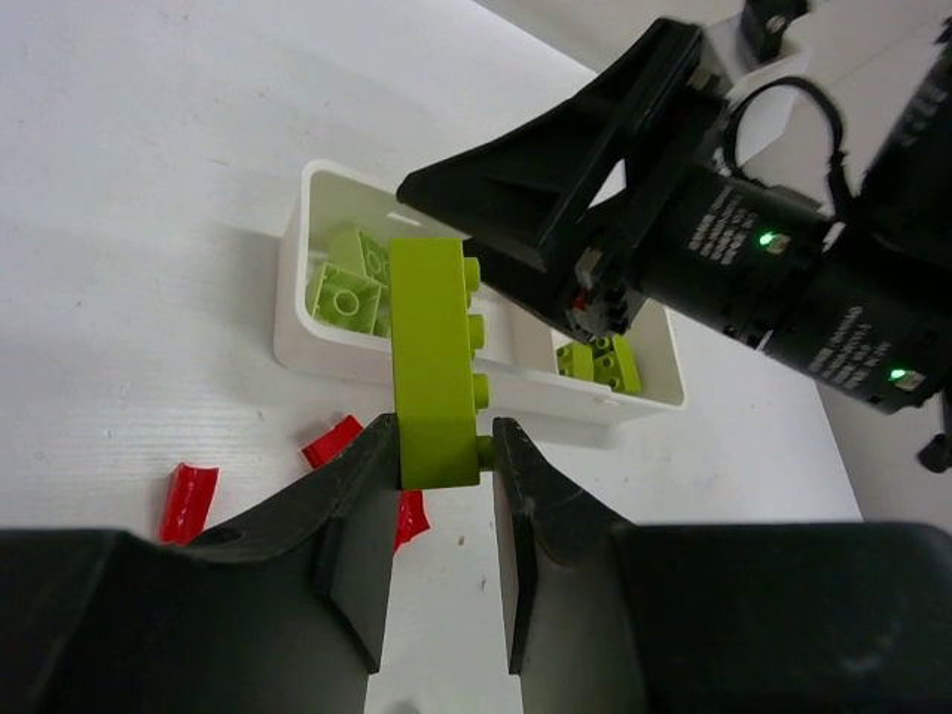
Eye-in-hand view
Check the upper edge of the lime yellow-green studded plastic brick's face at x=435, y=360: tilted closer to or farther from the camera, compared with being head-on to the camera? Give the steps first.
Normal (right, down, forward): (0.07, -0.20, -0.98)
Result: farther
